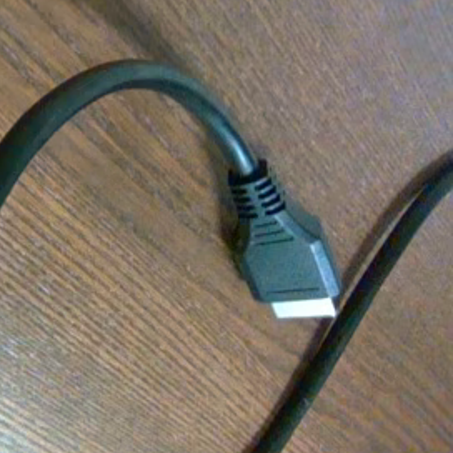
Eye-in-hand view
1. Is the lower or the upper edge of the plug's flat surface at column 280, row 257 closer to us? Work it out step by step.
Normal (right, down, forward): x=0.18, y=0.55, z=-0.81
Result: upper
